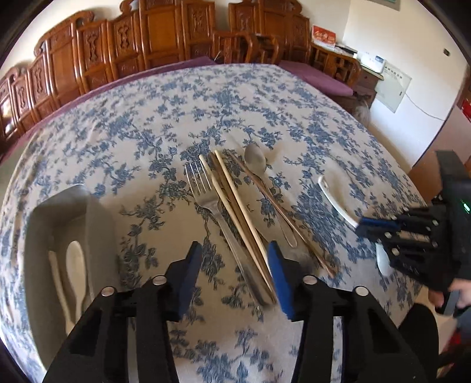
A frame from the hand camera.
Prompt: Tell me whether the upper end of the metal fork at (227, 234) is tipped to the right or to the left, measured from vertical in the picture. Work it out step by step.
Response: Ends: upper (188, 162); lower (269, 304)
Result: Left

